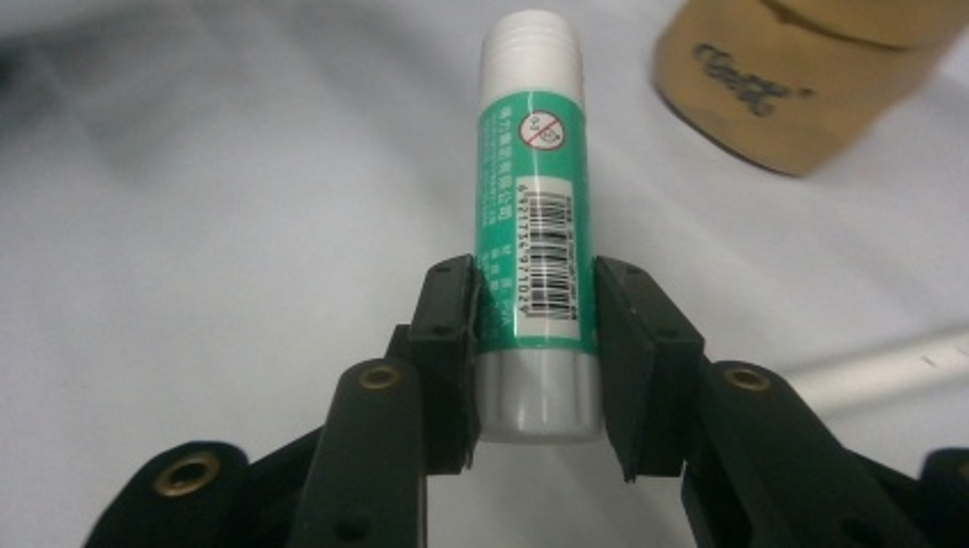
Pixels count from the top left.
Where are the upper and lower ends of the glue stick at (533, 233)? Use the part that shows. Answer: (526, 12) and (539, 442)
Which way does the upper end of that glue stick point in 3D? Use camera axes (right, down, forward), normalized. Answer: [0.01, -0.93, 0.36]
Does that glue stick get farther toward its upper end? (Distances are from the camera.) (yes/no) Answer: yes
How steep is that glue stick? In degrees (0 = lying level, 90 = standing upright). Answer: 4 degrees
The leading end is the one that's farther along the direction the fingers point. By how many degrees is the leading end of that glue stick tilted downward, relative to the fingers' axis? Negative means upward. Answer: -51
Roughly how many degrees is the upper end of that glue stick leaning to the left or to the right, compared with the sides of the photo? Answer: 2 degrees to the left
